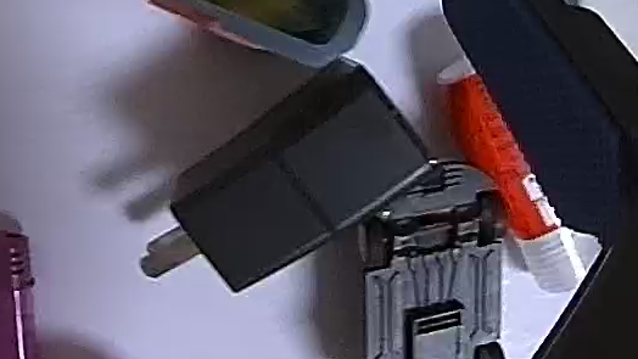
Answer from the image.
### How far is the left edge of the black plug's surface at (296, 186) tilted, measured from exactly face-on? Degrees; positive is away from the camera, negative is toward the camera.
-5

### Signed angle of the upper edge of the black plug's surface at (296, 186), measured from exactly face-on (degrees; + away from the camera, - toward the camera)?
-16

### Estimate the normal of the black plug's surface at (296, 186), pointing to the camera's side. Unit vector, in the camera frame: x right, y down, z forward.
(0.12, 0.27, -0.96)

